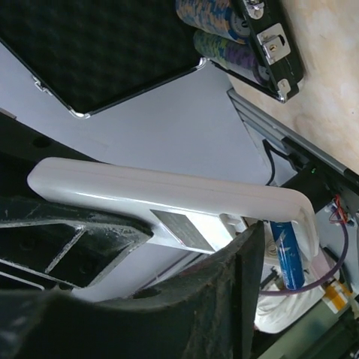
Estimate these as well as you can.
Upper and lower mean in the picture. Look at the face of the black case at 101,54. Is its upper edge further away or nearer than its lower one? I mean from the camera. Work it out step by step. Normal (right, down, forward): (-0.03, 0.60, -0.80)
Result: Nearer.
